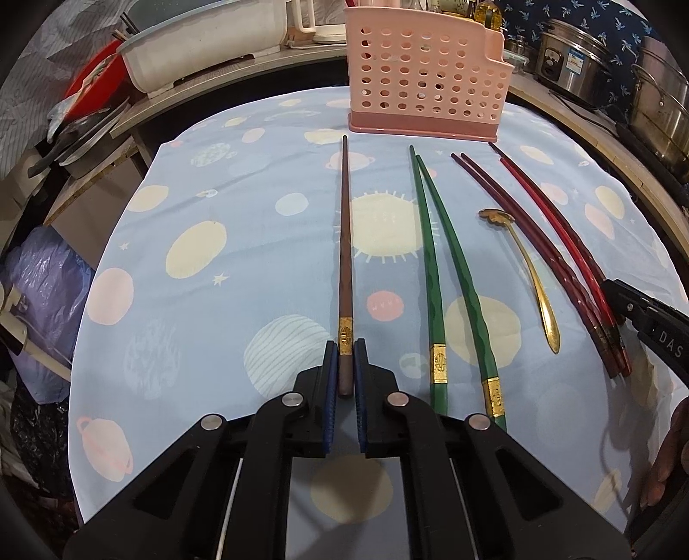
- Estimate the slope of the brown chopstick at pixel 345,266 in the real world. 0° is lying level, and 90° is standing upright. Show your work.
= Ends: upper 345,135; lower 346,397
Axis, lower to upper (right, down, forward): [0.00, -0.84, 0.55]
Up: [-0.04, -0.55, -0.83]
Result: 0 degrees
